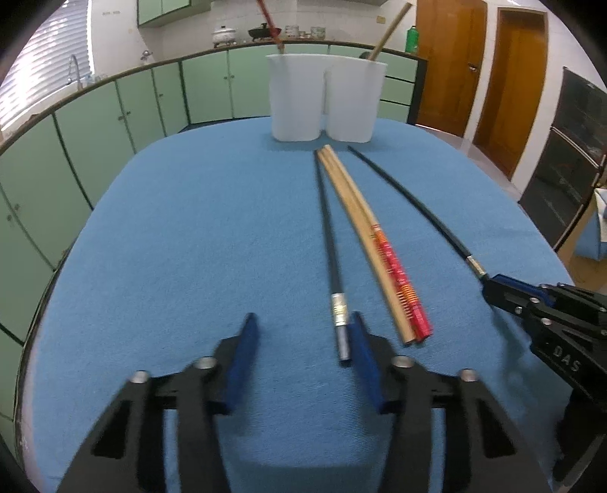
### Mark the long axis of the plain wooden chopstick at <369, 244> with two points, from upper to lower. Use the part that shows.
<321, 149> and <408, 343>

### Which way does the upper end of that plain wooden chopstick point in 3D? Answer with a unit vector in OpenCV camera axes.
(-0.16, -0.74, 0.66)

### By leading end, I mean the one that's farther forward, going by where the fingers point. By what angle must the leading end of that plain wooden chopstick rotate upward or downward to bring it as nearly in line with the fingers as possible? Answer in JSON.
{"turn": "down", "degrees": 35}

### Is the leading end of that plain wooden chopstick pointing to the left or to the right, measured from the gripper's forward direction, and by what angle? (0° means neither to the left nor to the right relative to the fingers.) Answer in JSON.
{"direction": "left", "degrees": 11}

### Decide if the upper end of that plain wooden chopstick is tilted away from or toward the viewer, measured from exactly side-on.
away

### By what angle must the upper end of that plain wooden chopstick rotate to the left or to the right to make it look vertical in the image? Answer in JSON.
{"turn": "right", "degrees": 24}

